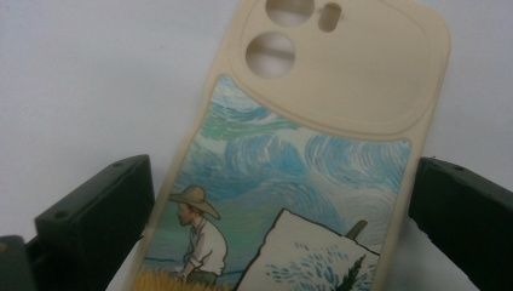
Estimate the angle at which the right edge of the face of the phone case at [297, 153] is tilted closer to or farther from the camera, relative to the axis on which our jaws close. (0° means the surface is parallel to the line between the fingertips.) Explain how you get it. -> Normal (right, down, forward): [-0.02, -0.14, -0.99]
Line between the fingertips: [1.00, 0.01, 0.01]
Result: closer by 2 degrees
